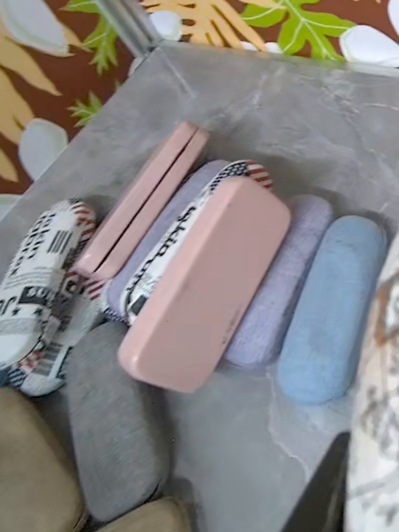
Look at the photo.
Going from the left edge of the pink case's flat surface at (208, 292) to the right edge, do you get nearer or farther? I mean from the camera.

Farther

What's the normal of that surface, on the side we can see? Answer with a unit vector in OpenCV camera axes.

(0.49, 0.22, -0.85)

